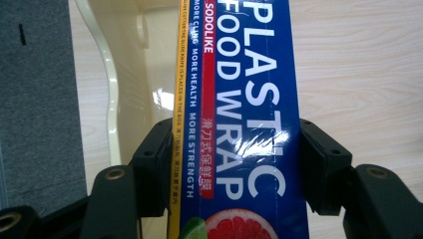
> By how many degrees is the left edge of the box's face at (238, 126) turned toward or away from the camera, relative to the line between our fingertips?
4 deg toward the camera.
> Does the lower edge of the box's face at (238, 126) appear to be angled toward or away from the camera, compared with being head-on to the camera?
Toward the camera.
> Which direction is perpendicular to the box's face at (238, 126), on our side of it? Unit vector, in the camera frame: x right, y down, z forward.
(0.07, -0.24, -0.97)
